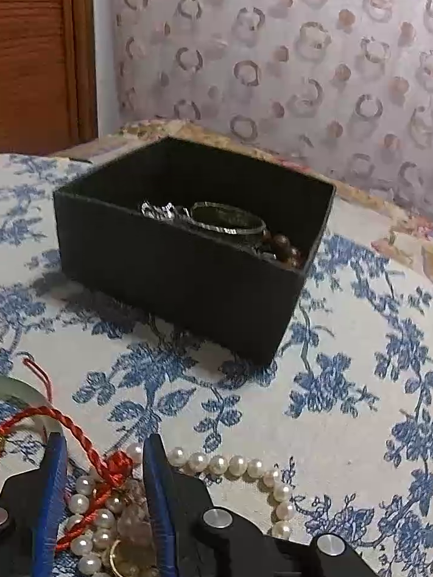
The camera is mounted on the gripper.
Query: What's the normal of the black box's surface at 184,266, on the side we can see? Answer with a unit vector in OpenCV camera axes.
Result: (-0.40, 0.53, -0.75)
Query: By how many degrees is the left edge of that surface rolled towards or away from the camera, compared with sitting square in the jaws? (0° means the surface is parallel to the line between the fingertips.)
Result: Away by 36 deg.
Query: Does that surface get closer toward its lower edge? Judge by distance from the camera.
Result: No.
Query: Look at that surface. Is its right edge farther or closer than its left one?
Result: Closer.
